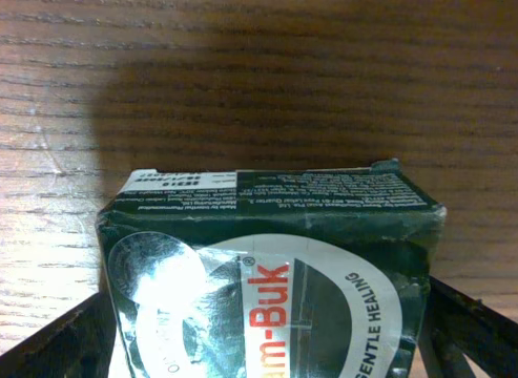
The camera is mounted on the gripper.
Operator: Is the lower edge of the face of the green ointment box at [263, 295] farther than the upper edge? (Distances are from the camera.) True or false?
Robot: True
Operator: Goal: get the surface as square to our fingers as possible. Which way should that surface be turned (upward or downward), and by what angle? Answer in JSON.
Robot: {"turn": "down", "degrees": 1}
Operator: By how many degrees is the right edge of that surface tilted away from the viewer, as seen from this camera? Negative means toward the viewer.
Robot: 4
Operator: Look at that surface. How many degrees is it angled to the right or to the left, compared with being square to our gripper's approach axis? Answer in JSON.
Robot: {"direction": "right", "degrees": 2}
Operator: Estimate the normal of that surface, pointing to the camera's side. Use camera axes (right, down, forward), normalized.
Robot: [0.05, 0.41, -0.91]
